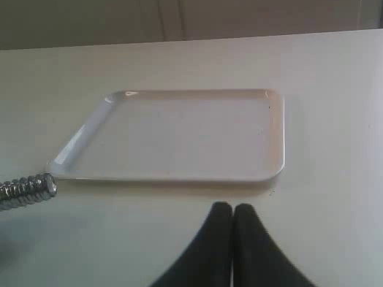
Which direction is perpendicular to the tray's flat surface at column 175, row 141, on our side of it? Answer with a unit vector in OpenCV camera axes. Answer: (-0.16, -0.79, -0.59)
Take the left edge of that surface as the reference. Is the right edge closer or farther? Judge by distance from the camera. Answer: Closer.
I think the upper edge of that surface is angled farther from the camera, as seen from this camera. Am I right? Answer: Yes.
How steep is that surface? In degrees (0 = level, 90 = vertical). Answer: 0°.
